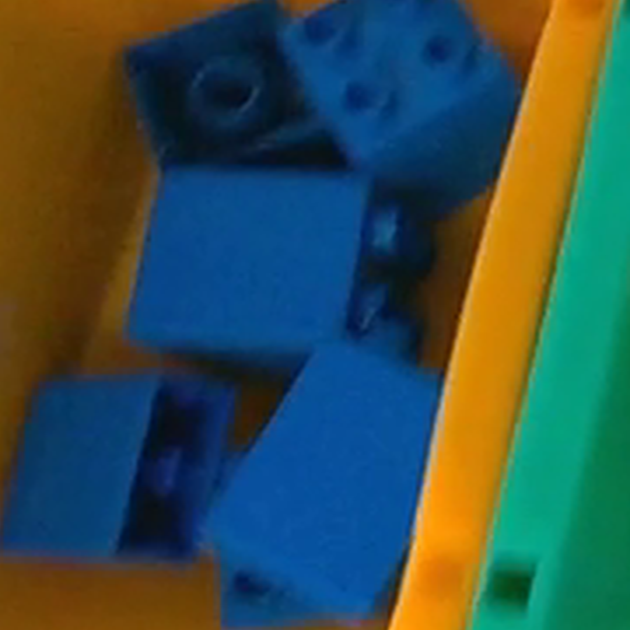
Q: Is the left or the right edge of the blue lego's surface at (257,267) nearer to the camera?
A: right
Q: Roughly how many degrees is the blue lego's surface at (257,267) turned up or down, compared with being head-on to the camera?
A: up by 18°
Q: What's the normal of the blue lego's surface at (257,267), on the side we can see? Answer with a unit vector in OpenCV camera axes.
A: x=-0.39, y=-0.25, z=-0.89
